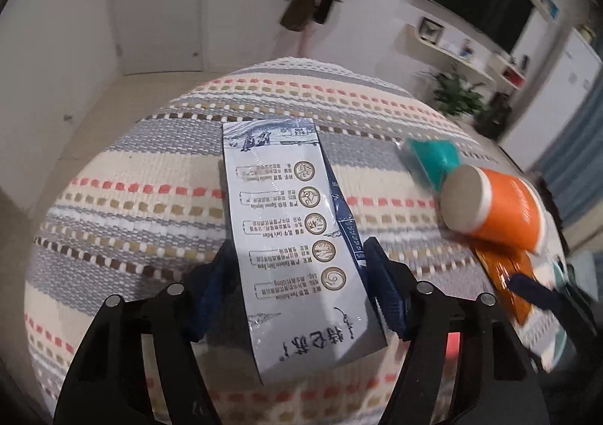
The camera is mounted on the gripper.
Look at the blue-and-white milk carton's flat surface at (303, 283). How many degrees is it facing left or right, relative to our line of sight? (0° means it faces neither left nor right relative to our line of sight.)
10° right
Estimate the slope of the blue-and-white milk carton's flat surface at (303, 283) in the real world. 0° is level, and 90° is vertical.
3°
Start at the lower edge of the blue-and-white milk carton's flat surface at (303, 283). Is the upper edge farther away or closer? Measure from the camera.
farther away
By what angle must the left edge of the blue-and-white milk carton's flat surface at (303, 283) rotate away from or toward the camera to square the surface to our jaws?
turn it 8° away from the camera
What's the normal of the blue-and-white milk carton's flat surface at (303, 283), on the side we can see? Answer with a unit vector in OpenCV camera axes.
x=0.16, y=-0.44, z=-0.89
